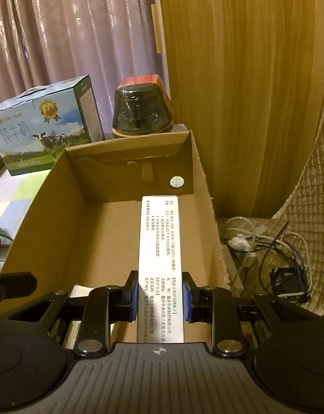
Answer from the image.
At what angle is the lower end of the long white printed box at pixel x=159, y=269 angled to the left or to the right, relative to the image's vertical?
Right by 1 degree
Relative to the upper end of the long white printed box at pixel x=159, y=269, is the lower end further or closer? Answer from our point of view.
Closer
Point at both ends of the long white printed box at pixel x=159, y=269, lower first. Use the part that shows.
x=161, y=343 and x=158, y=195
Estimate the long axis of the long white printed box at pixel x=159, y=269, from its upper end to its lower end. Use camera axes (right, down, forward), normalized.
(0.03, 0.82, -0.58)
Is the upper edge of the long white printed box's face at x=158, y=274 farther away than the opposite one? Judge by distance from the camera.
Yes
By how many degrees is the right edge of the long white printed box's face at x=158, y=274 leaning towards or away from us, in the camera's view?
0 degrees
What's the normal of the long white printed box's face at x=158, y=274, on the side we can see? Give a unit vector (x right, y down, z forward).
(0.02, -0.58, -0.82)
